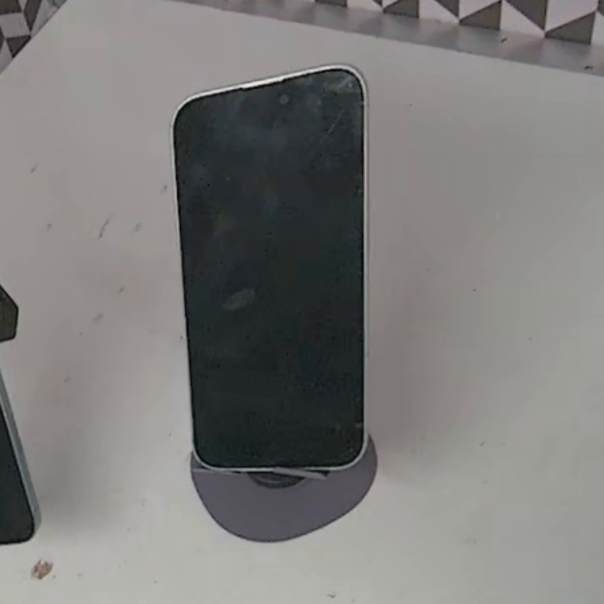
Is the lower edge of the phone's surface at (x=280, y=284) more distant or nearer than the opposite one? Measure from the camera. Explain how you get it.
Normal (right, down, forward): x=-0.11, y=0.23, z=-0.97
Result: more distant
